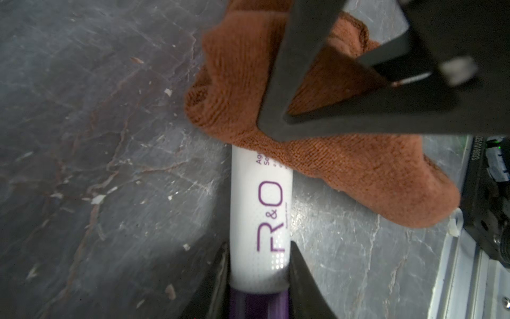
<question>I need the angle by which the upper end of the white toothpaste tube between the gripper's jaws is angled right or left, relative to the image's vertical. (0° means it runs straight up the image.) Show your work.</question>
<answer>Ends: upper (x=257, y=145); lower (x=262, y=294)
Result: 2 degrees left.</answer>
